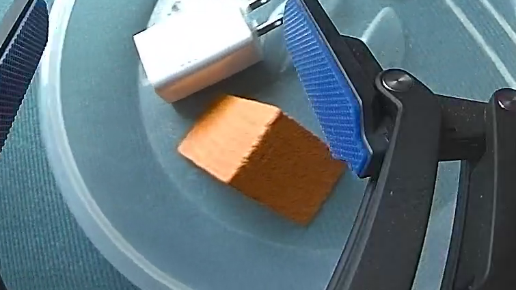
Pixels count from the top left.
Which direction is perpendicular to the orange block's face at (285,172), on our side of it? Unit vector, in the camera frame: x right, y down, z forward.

x=0.50, y=0.27, z=-0.82

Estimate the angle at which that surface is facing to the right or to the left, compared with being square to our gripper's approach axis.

right by 21°

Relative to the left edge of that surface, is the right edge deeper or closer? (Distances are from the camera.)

deeper

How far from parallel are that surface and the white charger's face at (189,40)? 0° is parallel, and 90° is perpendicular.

46°

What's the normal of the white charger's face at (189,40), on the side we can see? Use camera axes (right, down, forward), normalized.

x=-0.13, y=-0.17, z=-0.98

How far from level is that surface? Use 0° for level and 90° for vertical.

2°

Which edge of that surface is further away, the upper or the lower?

upper

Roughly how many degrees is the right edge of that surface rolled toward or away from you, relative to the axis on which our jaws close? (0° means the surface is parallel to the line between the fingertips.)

toward by 18°

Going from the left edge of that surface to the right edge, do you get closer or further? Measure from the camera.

closer

